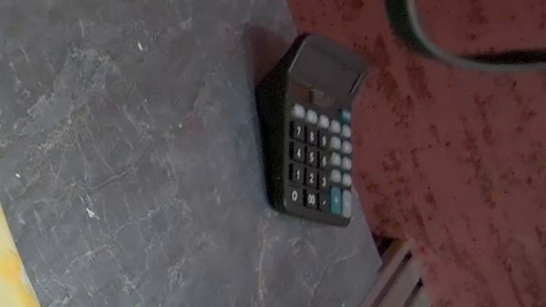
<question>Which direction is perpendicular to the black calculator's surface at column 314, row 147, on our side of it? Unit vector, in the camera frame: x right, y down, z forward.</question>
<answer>[0.90, -0.04, -0.42]</answer>
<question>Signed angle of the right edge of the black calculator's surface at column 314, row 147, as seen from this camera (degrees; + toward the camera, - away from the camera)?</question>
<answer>-68</answer>
